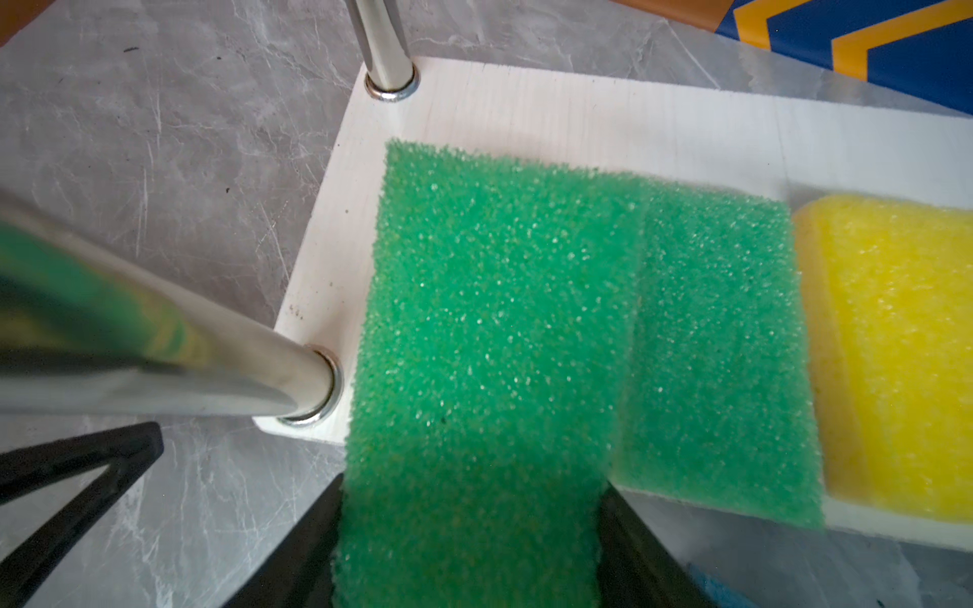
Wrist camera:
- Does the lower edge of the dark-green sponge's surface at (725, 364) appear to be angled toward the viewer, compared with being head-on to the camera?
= Yes.
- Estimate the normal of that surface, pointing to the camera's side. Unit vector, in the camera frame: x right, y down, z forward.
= x=0.01, y=-0.31, z=-0.95
